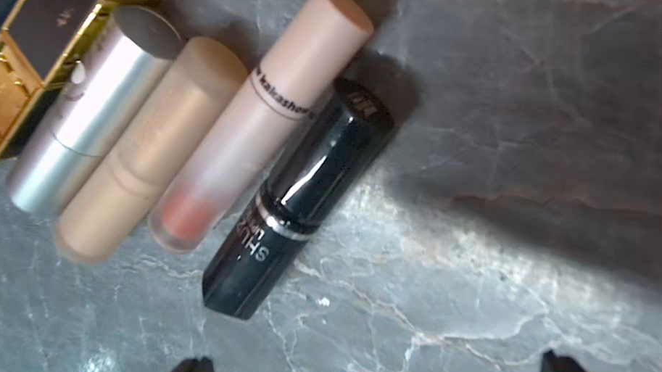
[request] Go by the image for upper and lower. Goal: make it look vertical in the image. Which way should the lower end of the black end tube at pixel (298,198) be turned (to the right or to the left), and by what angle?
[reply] turn it right by 36 degrees
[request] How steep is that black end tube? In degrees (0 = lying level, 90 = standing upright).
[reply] 3 degrees
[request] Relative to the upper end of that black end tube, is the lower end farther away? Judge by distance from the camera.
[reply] yep
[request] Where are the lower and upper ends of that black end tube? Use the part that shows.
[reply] (214,315) and (373,93)
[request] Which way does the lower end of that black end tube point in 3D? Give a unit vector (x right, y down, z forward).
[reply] (-0.56, 0.70, 0.44)
